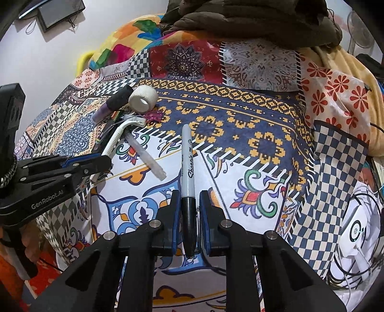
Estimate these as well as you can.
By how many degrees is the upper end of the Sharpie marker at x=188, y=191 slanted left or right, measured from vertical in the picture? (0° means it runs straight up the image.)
1° left.
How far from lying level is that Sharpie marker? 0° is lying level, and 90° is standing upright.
8°.
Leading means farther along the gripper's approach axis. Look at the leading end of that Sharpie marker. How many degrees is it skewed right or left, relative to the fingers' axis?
1° left.
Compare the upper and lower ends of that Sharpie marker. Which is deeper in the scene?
Upper.
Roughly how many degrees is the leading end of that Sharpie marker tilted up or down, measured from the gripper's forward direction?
36° up.
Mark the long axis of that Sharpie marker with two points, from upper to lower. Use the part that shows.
x=186, y=124 and x=189, y=257
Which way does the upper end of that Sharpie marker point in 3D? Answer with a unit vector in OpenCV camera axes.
x=-0.04, y=-0.77, z=0.64
